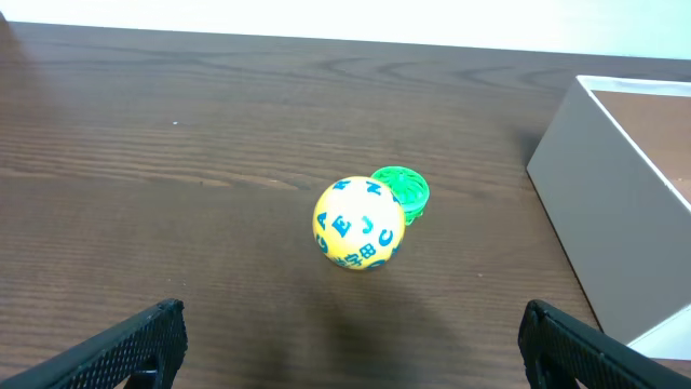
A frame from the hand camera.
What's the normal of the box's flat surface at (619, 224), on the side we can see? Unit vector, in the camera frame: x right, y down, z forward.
x=-1.00, y=-0.05, z=0.03
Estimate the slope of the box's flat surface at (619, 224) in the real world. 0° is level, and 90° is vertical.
89°
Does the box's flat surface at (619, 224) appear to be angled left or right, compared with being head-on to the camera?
left
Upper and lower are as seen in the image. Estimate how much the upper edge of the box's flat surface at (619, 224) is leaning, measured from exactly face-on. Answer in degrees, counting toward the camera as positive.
-3
